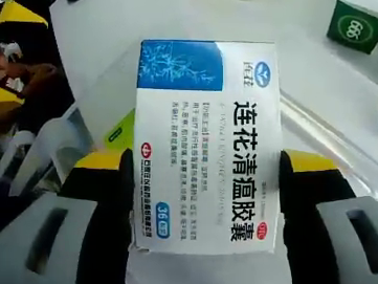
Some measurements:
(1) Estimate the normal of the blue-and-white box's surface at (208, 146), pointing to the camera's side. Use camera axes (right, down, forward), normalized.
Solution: x=-0.05, y=0.02, z=-1.00
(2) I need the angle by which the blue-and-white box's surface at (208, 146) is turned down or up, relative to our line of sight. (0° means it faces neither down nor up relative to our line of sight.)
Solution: down by 2°
